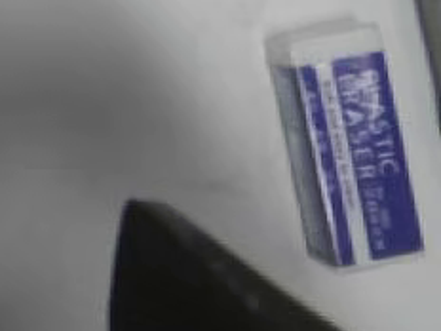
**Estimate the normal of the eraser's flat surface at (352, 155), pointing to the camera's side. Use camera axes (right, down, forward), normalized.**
[0.34, 0.16, -0.93]

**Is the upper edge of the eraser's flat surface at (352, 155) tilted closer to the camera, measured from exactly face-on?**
Yes.

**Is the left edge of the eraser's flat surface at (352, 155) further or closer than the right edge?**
Closer.

